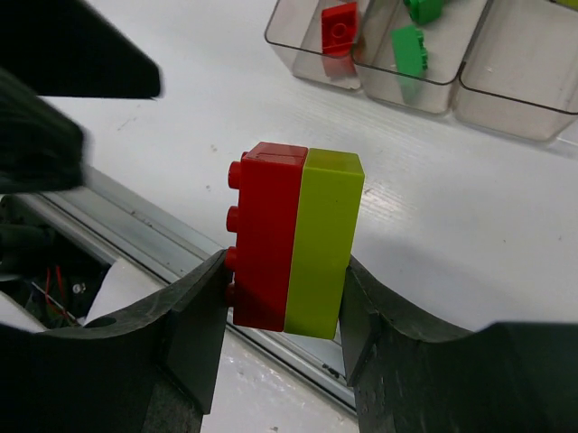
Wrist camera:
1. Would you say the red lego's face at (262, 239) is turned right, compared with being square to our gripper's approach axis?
no
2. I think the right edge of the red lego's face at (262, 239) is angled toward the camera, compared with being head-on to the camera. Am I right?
yes
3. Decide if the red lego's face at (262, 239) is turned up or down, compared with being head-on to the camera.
down
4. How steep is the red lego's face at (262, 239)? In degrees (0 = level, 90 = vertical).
26 degrees
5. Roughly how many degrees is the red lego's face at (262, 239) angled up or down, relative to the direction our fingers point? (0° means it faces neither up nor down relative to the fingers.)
up by 32 degrees
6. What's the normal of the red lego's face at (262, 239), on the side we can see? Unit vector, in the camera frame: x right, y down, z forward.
(-0.15, 0.31, -0.94)
